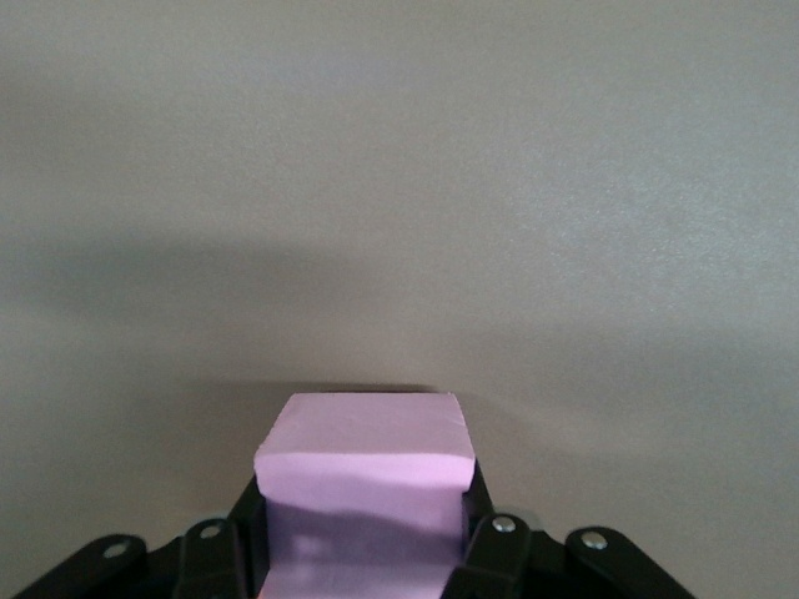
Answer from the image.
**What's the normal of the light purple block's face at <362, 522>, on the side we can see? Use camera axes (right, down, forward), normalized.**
(0.05, 0.14, -0.99)

